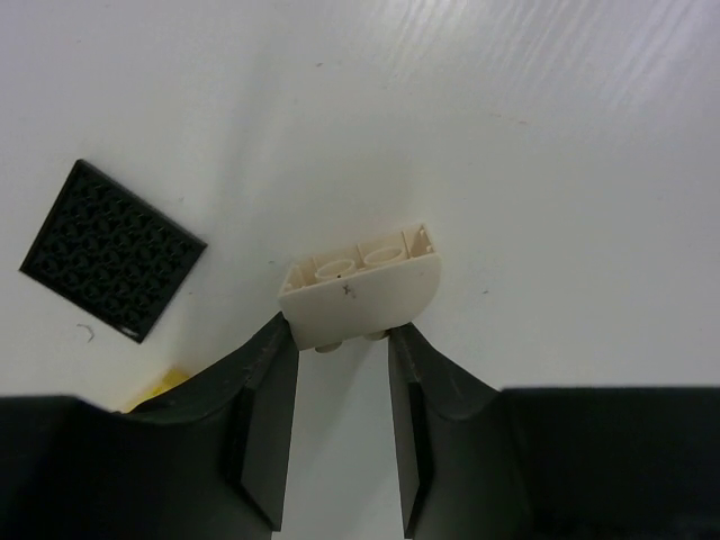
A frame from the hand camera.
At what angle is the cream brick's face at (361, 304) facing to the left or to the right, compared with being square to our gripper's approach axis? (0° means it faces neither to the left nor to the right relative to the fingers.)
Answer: Right by 3 deg
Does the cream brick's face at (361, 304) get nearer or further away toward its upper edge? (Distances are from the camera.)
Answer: Nearer
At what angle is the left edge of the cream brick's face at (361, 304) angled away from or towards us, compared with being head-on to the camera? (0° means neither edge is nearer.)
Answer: Towards by 4 deg
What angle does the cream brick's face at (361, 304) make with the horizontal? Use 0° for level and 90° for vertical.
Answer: 10 deg
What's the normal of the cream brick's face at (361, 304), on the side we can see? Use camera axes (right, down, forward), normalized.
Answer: (0.05, 0.48, -0.88)
